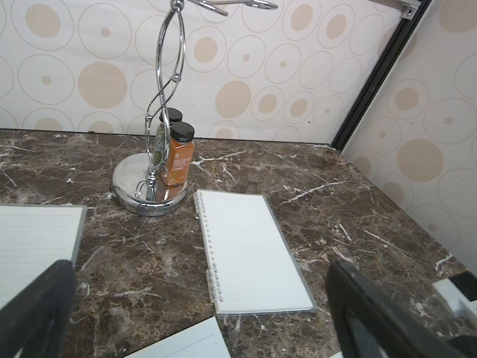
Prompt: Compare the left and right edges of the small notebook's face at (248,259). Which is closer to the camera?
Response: Left

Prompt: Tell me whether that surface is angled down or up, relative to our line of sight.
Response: Up

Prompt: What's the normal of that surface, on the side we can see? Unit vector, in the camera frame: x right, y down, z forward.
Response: [0.32, -0.74, -0.59]

